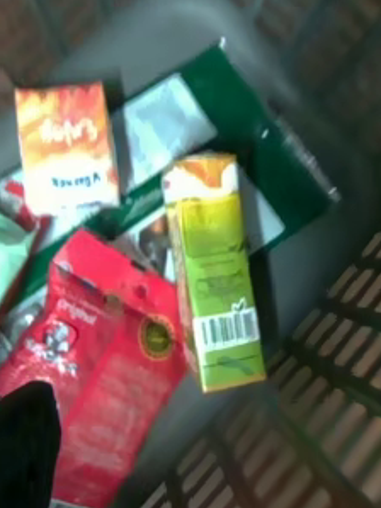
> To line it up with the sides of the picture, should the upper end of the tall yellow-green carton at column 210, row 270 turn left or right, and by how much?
turn it 9° right
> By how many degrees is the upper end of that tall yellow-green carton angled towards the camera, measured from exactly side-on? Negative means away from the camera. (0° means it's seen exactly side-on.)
4
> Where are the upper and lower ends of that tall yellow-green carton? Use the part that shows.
column 192, row 155 and column 229, row 388
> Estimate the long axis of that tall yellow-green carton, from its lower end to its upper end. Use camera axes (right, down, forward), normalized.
(-0.16, -0.99, -0.03)
